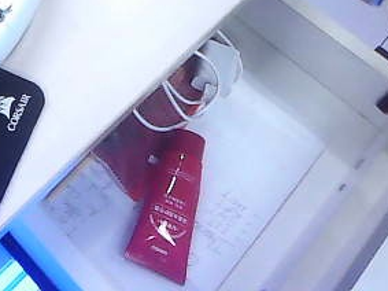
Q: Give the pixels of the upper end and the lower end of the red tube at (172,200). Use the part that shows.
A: (189,130) and (153,274)
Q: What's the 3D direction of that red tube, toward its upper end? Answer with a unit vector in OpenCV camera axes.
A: [0.25, -0.88, 0.40]
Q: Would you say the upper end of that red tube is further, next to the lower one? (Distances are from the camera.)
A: yep
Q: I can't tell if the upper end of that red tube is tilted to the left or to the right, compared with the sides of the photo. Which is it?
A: right
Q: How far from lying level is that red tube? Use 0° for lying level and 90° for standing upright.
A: 3 degrees
